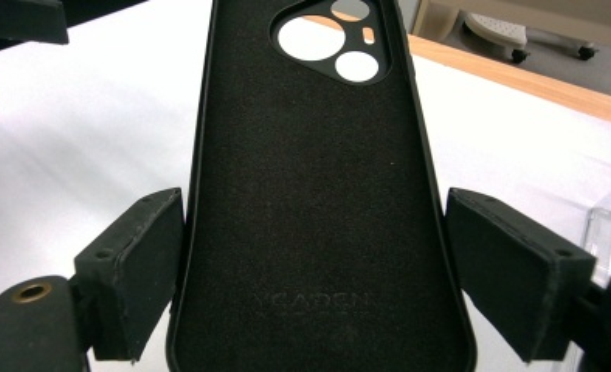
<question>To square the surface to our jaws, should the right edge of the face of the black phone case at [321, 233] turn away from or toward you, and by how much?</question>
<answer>0 degrees</answer>
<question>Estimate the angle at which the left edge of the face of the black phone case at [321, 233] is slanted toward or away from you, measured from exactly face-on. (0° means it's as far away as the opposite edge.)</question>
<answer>7 degrees toward me</answer>
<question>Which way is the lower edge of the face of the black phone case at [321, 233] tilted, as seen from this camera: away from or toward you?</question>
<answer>toward me</answer>
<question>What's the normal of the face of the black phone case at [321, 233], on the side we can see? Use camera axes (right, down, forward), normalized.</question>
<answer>[0.07, -0.37, -0.93]</answer>
